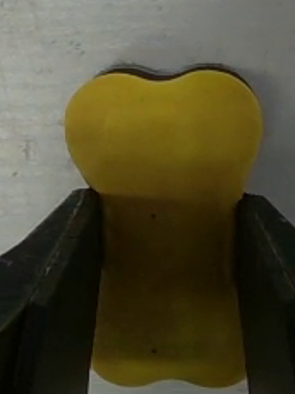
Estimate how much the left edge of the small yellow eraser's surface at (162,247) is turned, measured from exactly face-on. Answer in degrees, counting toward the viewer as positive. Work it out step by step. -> Normal (right, down, forward): x=-0.08, y=0.29, z=-0.95
Result: -4
